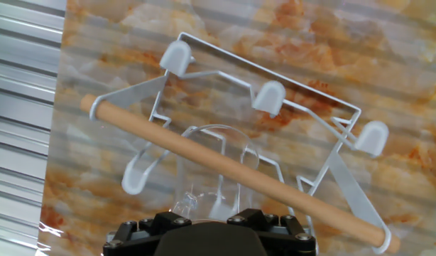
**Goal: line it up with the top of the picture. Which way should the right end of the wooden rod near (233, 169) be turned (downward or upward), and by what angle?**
turn it 25° up

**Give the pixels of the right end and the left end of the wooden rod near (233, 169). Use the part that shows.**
(383, 240) and (98, 106)

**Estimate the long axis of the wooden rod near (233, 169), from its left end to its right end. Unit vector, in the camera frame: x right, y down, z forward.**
(0.91, 0.42, -0.03)

